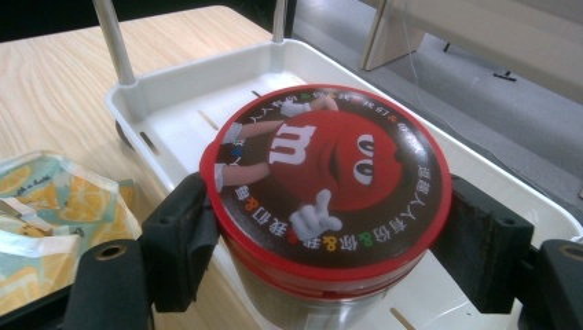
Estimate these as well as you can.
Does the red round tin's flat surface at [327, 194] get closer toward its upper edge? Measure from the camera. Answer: Nope
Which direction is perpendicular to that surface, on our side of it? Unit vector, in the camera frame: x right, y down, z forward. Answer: x=0.00, y=-0.59, z=-0.80
